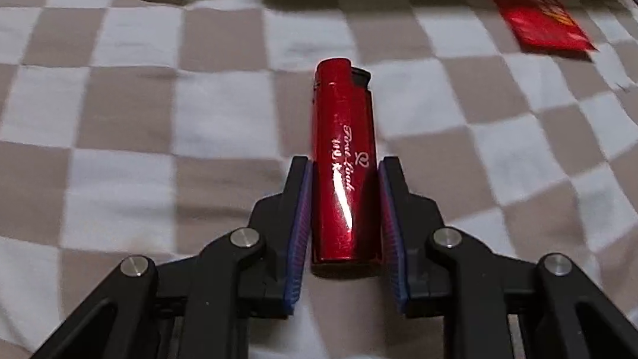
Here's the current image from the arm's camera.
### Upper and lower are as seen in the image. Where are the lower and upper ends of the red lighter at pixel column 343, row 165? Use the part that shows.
column 348, row 272 and column 339, row 58

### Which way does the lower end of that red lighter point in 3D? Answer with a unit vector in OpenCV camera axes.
[0.00, 0.93, -0.38]

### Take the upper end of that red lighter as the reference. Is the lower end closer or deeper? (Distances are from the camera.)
Closer

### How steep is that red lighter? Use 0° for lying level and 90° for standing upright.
1°

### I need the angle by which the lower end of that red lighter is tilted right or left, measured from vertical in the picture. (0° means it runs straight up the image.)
Right by 2°

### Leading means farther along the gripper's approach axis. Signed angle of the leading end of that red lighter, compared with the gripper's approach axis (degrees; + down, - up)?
-36

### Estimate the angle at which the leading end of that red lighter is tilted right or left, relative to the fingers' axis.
Left by 2°

